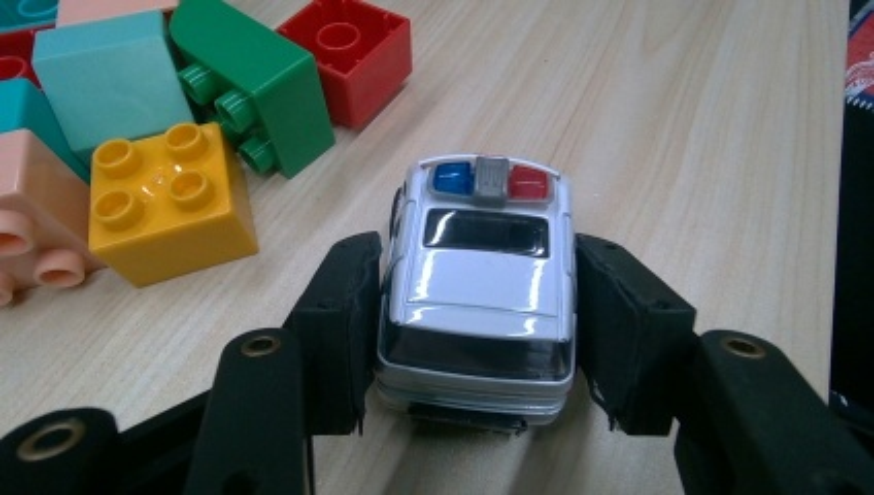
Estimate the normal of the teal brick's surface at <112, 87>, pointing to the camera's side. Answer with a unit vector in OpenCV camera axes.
[0.20, 0.17, -0.96]
